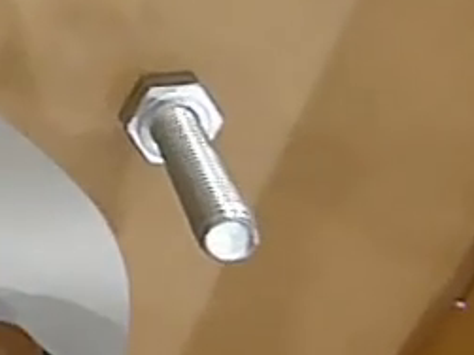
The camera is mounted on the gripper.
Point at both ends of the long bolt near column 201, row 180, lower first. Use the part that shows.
column 241, row 260 and column 162, row 103

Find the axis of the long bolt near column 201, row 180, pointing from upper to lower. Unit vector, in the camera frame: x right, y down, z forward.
(0.28, 0.51, -0.82)

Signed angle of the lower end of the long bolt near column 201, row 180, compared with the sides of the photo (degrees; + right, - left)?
26

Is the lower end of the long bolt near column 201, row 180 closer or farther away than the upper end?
Closer

